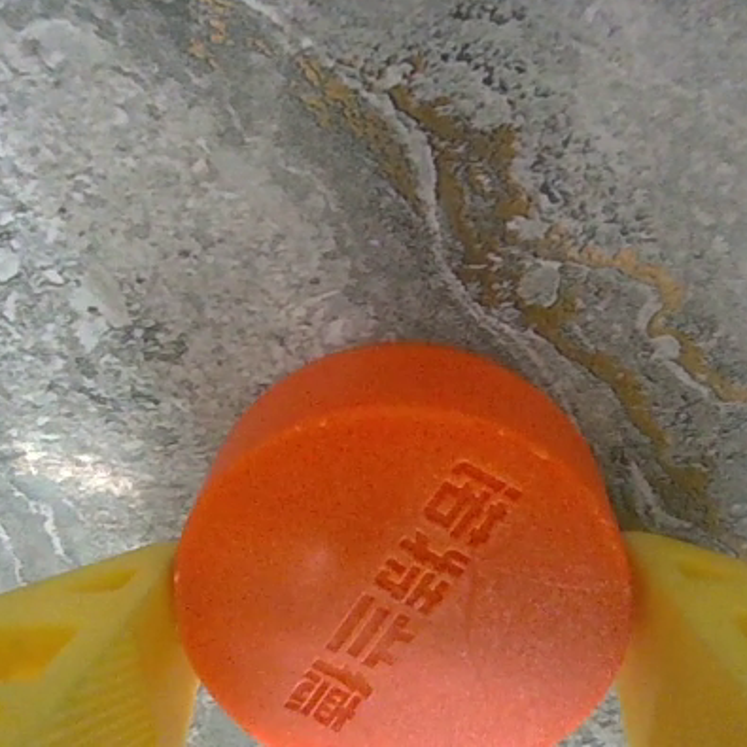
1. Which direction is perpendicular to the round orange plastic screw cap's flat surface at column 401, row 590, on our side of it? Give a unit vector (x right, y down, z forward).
(-0.07, 0.38, -0.92)
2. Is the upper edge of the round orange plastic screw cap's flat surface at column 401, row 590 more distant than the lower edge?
no
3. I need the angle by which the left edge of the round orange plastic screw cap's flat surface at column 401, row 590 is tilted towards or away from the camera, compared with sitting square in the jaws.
3 degrees away
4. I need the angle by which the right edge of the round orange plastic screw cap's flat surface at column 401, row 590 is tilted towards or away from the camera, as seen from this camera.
3 degrees towards
